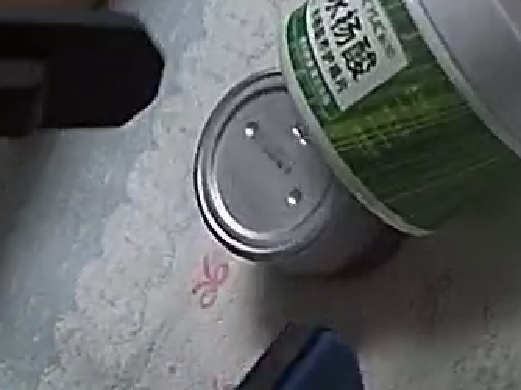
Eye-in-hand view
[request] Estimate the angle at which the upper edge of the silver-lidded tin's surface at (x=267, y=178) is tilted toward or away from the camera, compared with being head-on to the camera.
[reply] 15° away
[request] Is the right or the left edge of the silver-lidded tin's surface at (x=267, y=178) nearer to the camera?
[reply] right
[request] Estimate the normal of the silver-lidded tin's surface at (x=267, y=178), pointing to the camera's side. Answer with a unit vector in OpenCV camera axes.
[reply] x=-0.53, y=-0.20, z=-0.82
